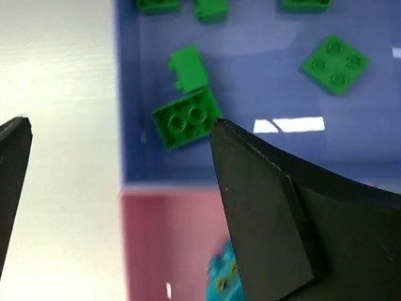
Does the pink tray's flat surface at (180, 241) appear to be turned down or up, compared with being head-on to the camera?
Down
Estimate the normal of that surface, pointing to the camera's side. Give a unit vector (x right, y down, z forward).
[-0.04, 0.12, -0.99]
